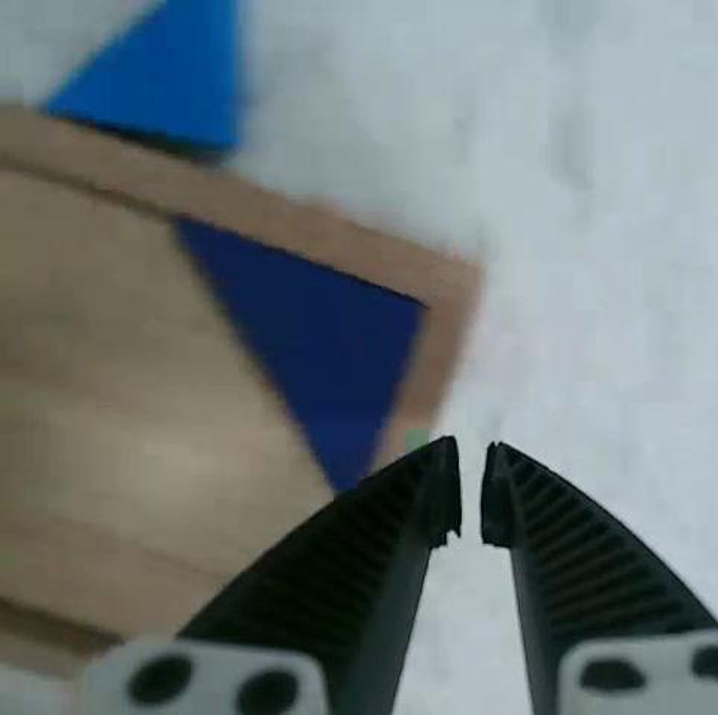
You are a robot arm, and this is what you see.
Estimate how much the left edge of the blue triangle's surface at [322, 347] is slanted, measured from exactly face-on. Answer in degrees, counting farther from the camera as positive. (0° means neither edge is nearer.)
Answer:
11
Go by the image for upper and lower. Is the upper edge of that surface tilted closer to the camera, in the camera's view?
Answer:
Yes
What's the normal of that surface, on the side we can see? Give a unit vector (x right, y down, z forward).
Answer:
[-0.13, 0.26, -0.96]
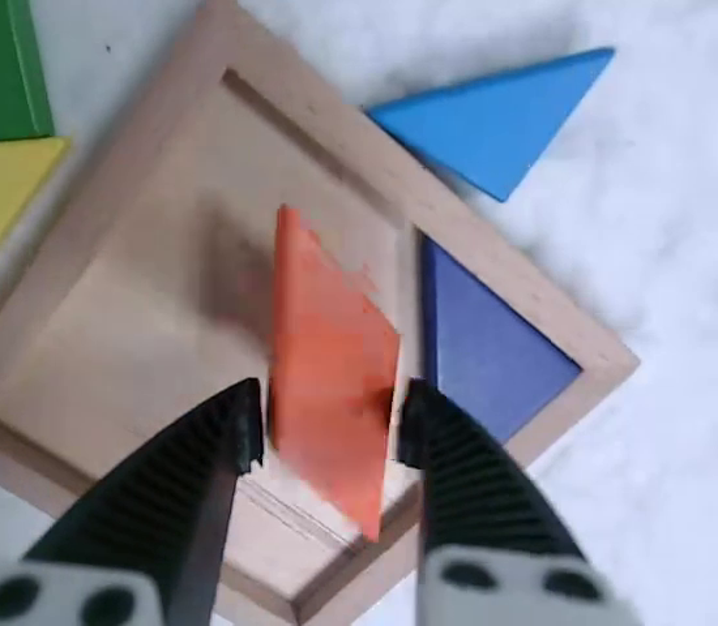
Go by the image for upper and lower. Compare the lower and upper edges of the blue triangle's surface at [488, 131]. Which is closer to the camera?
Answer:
Upper
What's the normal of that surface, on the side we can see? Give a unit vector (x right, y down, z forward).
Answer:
[0.03, 0.46, -0.89]
